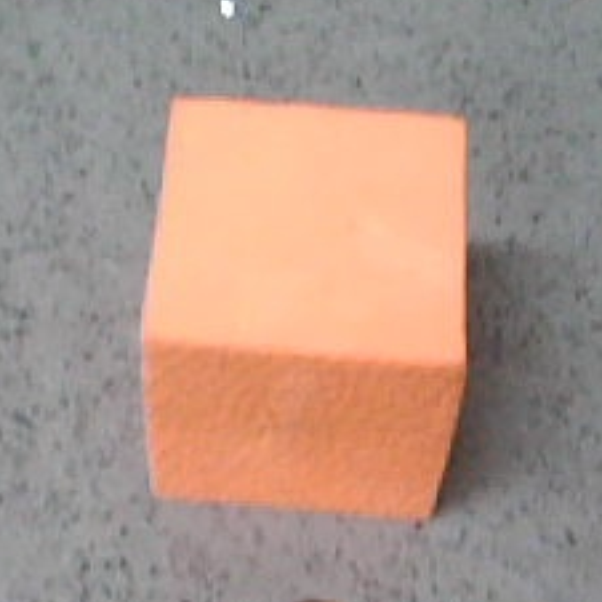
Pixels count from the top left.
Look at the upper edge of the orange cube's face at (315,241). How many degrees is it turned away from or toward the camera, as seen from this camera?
Away by 40 degrees.
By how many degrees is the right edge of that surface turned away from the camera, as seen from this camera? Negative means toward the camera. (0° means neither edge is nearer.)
5
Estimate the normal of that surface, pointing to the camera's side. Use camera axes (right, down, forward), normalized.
x=0.06, y=-0.61, z=-0.79
